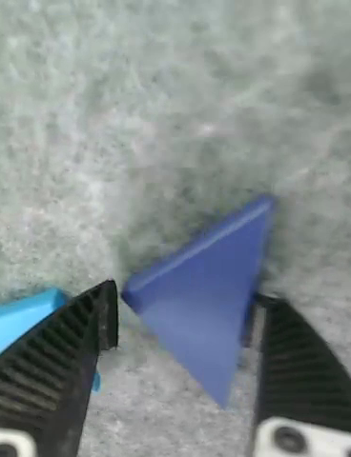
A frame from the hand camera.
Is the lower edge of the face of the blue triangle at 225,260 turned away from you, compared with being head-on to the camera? yes
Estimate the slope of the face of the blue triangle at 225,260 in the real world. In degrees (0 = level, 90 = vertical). 9°
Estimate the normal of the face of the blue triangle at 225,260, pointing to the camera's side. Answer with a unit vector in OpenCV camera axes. x=-0.02, y=0.38, z=-0.92
